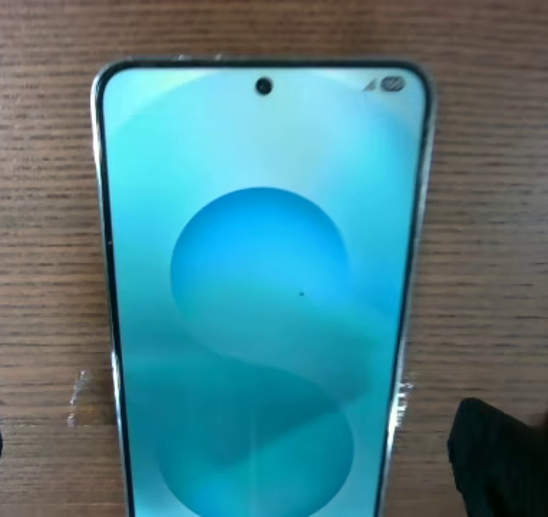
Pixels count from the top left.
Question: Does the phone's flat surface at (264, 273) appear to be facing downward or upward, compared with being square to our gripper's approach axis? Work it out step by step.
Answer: Normal (right, down, forward): [0.12, 0.27, -0.95]
Fingers: [-0.08, -0.44, 0.90]
Result: upward

